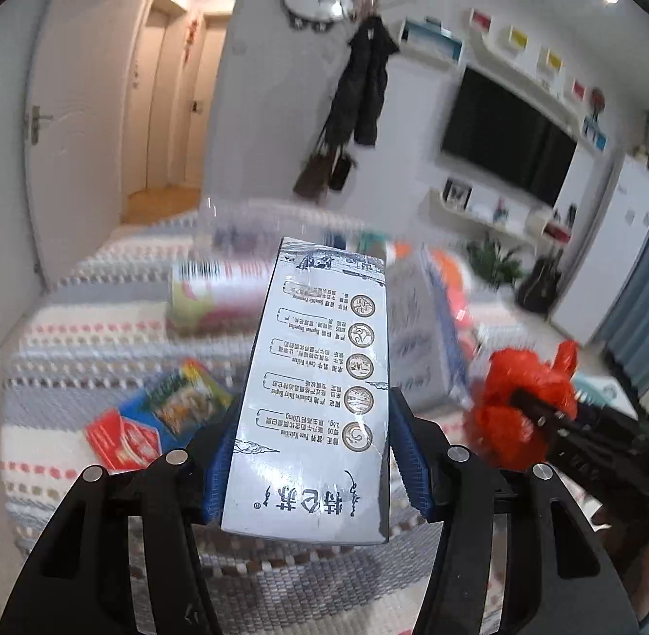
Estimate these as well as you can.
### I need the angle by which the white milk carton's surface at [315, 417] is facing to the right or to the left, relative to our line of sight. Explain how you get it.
Normal (right, down, forward): [0.20, -0.57, -0.79]
Result: to the right by 11°

